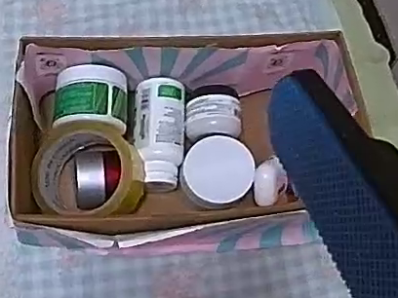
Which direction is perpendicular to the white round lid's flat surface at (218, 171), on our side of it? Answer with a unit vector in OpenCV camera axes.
[0.15, -0.35, -0.93]

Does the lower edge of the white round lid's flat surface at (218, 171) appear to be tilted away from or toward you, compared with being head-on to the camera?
toward

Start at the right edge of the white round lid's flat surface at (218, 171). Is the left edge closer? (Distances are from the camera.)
yes

